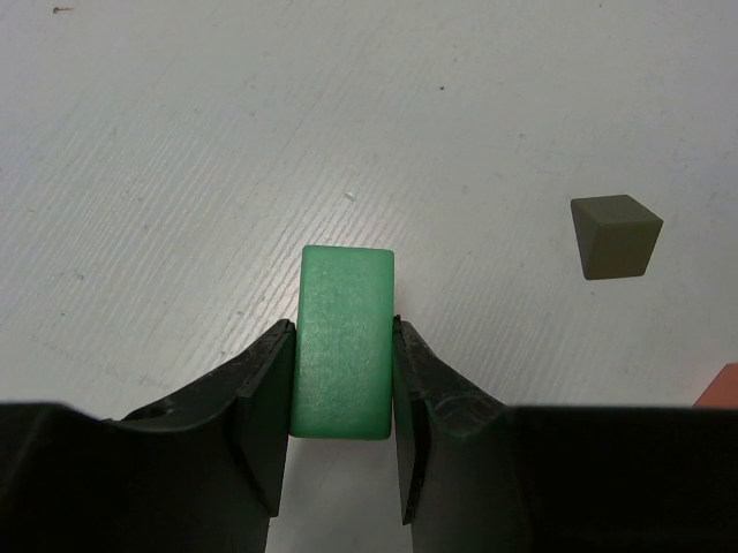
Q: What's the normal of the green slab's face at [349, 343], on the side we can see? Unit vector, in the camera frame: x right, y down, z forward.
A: x=0.08, y=-0.26, z=-0.96
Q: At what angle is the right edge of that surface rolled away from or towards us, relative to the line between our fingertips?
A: away by 4°
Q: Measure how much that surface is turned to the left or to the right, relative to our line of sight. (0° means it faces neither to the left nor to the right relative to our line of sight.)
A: right by 2°
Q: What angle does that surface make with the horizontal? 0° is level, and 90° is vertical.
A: 4°
